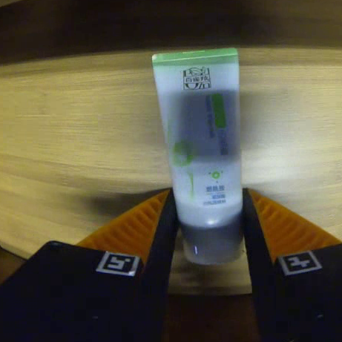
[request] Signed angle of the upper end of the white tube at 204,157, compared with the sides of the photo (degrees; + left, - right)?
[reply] 7
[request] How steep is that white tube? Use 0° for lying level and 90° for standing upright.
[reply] 13°.
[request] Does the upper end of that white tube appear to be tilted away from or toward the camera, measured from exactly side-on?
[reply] Toward the camera.
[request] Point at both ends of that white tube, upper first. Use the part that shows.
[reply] 192,50 and 217,263
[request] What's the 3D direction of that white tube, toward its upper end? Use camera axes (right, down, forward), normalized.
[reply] [-0.13, -0.89, -0.44]
